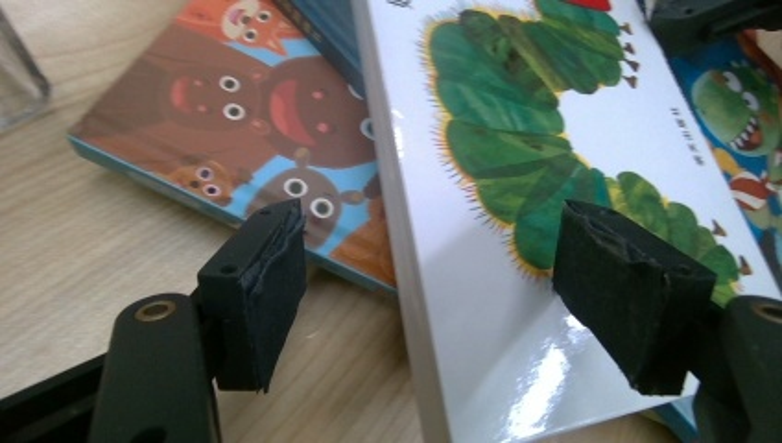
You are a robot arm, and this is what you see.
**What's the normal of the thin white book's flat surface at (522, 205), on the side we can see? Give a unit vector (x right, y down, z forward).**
(0.29, -0.36, -0.89)

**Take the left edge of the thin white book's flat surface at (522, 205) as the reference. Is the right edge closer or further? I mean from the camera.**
Further

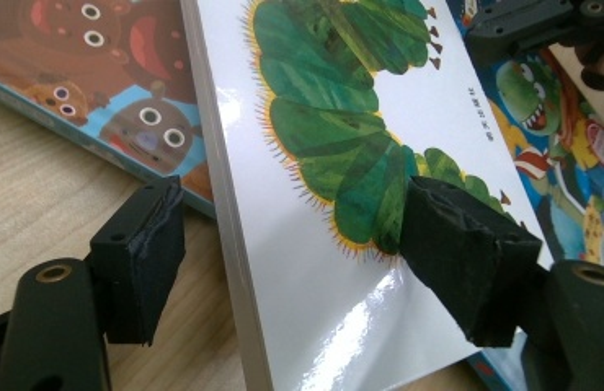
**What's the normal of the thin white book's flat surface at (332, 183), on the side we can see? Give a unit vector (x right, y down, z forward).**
(0.50, -0.31, -0.81)

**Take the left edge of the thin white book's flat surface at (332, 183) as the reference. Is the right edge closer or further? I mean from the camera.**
Further

